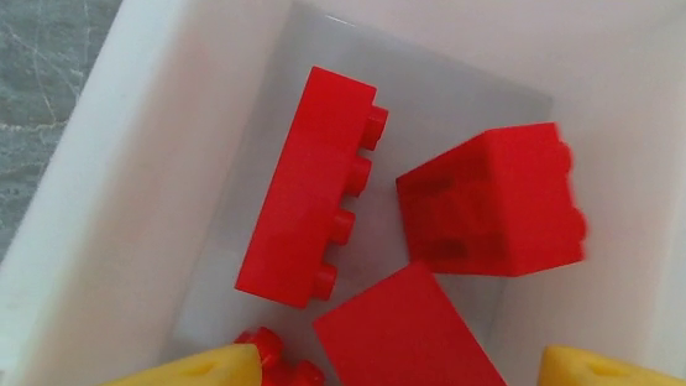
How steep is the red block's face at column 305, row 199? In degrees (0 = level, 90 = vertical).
5 degrees
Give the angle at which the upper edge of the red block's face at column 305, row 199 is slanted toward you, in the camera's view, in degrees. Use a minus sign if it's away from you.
-7
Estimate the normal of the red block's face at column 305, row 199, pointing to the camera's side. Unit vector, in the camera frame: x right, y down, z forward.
x=0.09, y=-0.13, z=-0.99
